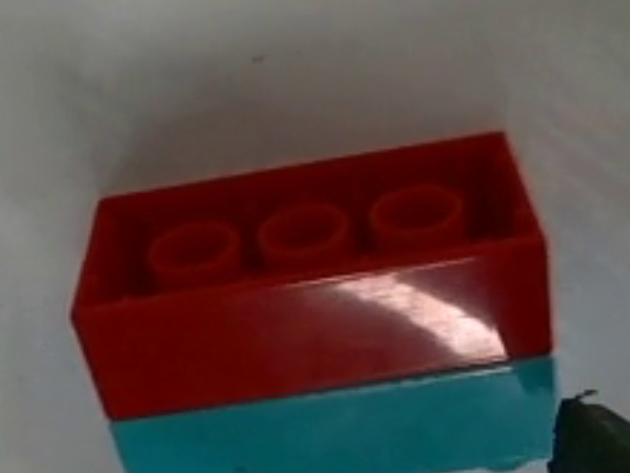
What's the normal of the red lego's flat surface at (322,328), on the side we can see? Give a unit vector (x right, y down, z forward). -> (0.03, 0.49, -0.87)
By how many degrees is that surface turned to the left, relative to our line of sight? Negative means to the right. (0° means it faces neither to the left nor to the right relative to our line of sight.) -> -2
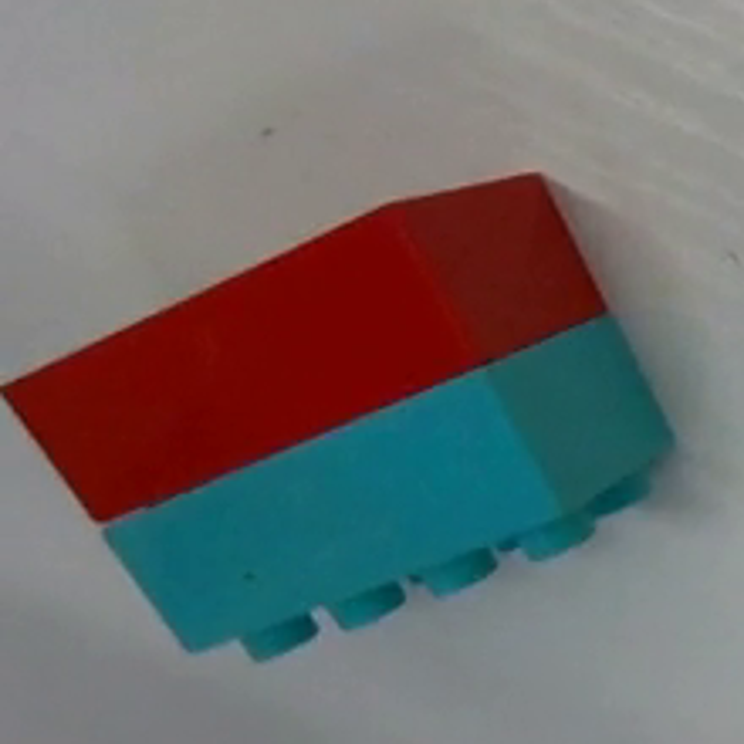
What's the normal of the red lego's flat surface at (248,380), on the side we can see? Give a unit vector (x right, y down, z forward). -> (-0.58, 0.23, -0.78)
